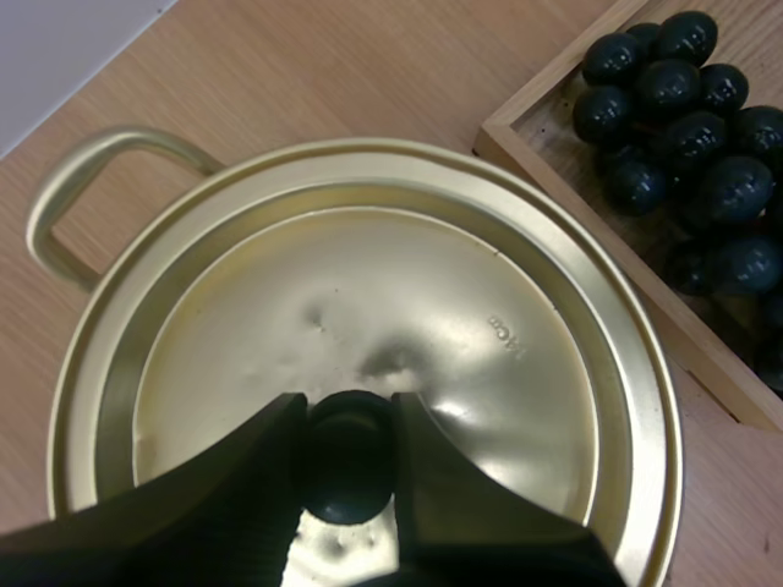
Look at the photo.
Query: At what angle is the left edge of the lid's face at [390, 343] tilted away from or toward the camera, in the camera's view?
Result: away by 5 degrees
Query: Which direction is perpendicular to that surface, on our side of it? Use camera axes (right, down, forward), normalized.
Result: (-0.08, -0.07, -0.99)
